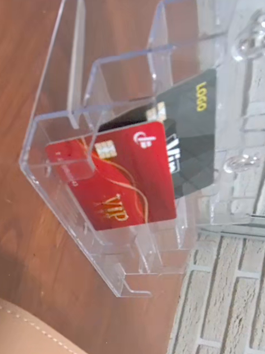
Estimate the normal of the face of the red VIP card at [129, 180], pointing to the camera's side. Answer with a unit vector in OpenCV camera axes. (0.08, 0.83, -0.55)
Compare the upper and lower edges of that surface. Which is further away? The lower edge
